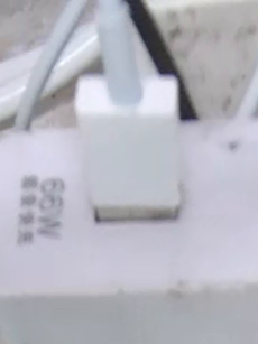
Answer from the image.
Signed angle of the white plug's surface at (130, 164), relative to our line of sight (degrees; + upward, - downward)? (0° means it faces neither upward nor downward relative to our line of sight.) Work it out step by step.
Normal (right, down, forward): x=-0.14, y=0.58, z=-0.80
Result: -36
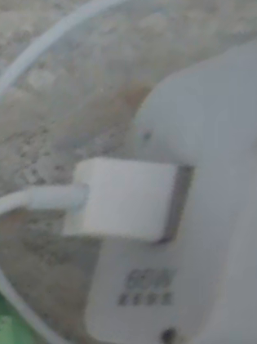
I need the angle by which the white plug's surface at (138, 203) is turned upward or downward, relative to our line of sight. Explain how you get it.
Normal (right, down, forward): x=0.12, y=-0.17, z=-0.98
Result: Upward by 7°
